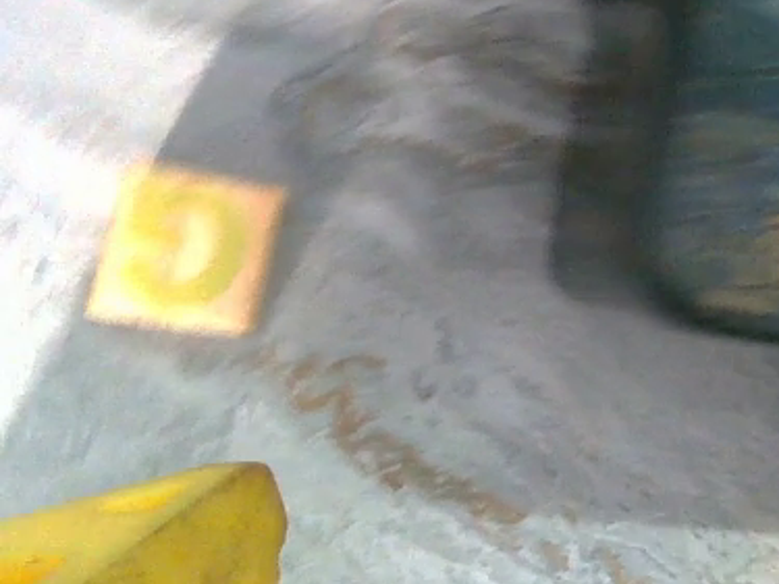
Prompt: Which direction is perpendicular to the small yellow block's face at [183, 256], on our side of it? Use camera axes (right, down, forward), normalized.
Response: (-0.01, 0.02, -1.00)

